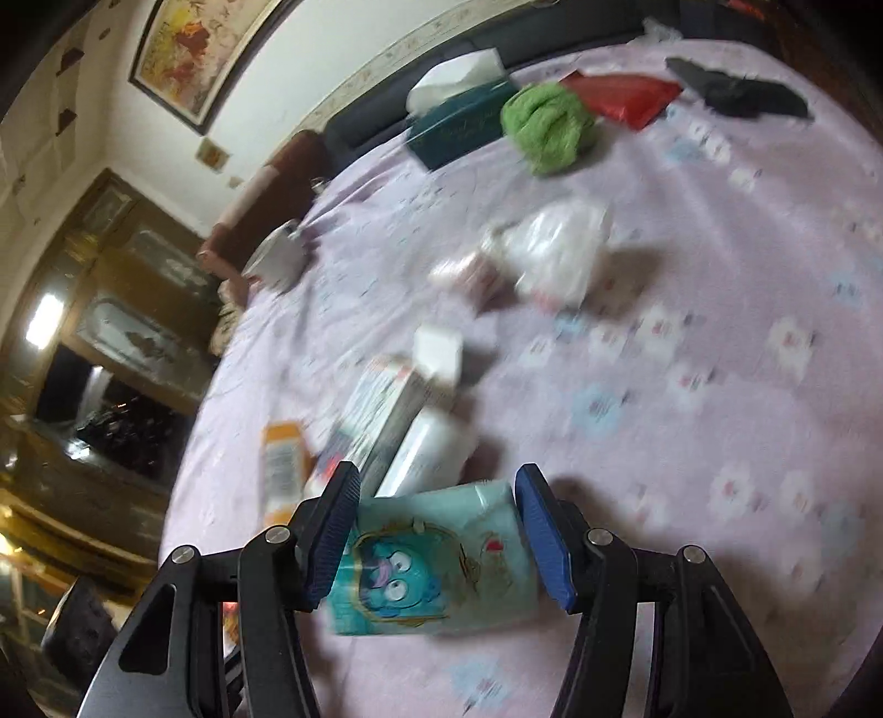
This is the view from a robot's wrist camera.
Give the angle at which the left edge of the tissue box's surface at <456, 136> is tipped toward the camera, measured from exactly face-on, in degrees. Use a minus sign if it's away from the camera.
-8

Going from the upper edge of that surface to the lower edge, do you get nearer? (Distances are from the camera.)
nope

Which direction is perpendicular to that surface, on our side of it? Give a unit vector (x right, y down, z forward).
(-0.17, 0.81, -0.56)

